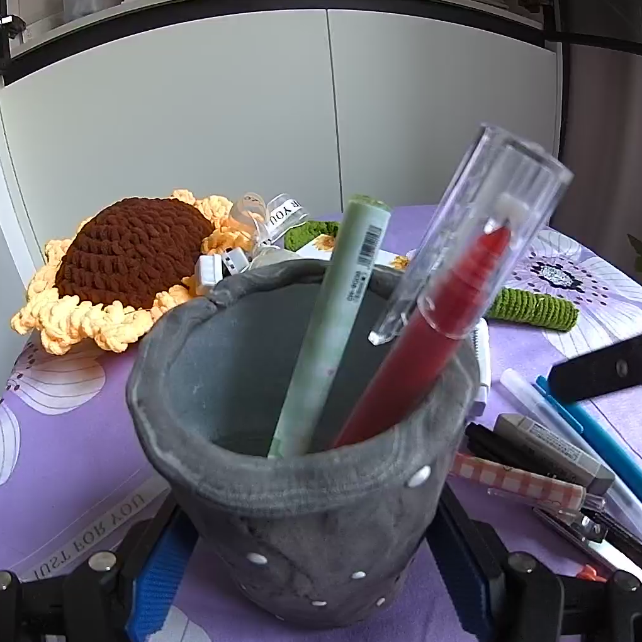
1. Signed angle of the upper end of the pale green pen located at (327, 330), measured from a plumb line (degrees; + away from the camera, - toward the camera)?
18
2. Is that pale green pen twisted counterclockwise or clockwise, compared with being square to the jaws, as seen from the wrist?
clockwise
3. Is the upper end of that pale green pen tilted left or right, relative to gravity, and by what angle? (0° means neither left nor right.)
right by 24 degrees
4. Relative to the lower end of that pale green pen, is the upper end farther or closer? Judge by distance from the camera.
closer
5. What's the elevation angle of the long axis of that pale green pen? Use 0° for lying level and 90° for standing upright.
61 degrees
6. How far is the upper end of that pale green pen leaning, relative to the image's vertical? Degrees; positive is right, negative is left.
19
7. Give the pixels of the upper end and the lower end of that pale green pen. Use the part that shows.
(373, 199) and (282, 461)
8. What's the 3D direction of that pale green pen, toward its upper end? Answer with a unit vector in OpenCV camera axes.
x=0.31, y=-0.92, z=-0.23
